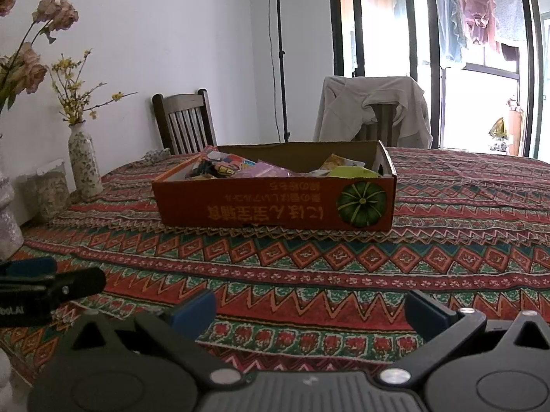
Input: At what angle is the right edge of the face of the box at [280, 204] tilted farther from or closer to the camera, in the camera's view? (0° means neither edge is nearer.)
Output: 15 degrees closer to the camera
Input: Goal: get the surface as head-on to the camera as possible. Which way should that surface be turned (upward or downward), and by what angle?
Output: turn it 27 degrees upward
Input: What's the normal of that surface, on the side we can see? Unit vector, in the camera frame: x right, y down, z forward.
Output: x=-0.24, y=0.45, z=-0.86
